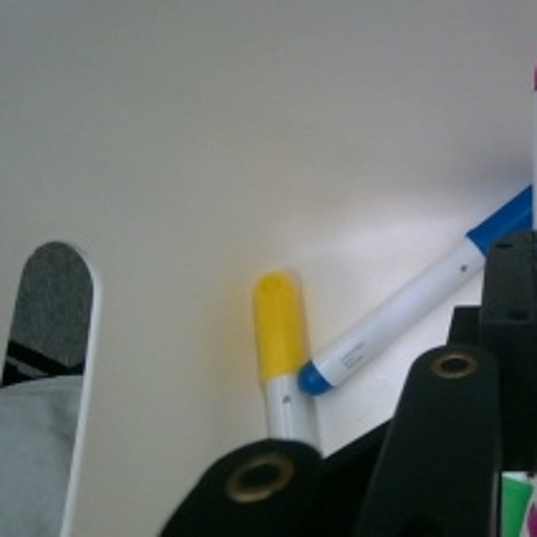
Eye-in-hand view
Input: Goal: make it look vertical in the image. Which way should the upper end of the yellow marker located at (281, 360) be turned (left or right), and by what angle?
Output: turn it right by 6 degrees
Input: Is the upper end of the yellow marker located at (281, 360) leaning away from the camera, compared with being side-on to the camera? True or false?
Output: true
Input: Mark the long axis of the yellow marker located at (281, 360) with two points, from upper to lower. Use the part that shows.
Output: (273, 272) and (291, 451)
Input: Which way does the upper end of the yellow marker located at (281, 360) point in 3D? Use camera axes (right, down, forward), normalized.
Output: x=-0.09, y=-0.94, z=0.34
